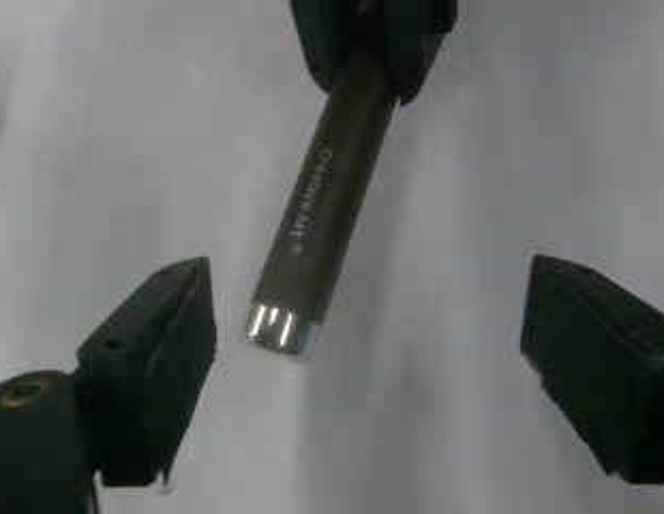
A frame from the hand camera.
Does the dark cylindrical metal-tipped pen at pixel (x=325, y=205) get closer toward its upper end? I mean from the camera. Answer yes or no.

No.

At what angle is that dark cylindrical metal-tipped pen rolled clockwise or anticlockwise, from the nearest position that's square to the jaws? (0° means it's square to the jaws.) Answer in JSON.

{"direction": "clockwise", "degrees": 23}

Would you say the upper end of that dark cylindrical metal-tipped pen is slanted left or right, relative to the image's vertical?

Right.

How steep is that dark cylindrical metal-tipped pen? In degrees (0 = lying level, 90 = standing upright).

3°.

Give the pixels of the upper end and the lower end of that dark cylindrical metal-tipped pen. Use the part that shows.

(x=383, y=51) and (x=271, y=350)

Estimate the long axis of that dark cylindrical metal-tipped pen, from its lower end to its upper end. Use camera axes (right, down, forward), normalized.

(0.32, -0.90, 0.28)

